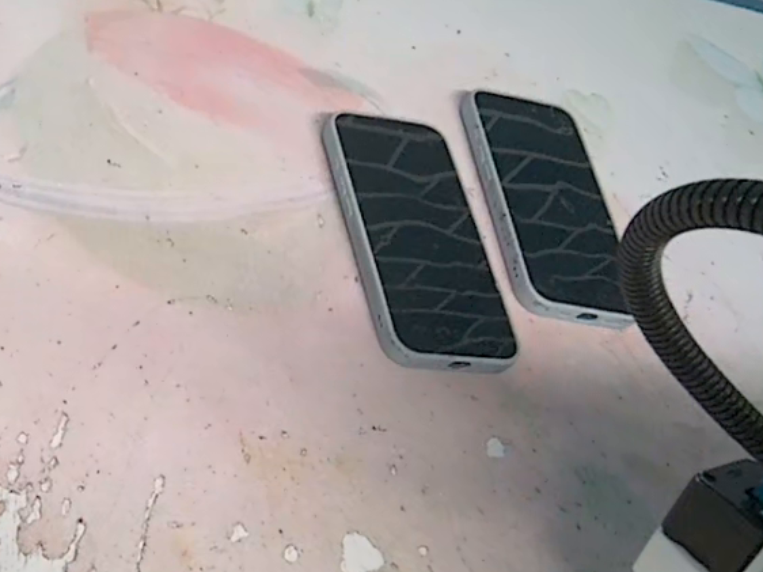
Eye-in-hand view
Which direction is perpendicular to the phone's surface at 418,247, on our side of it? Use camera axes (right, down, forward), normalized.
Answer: [0.49, -0.58, -0.65]
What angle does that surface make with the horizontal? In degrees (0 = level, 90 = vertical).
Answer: 1 degree
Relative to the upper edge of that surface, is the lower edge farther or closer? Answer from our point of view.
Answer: Closer
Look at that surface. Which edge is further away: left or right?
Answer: Right
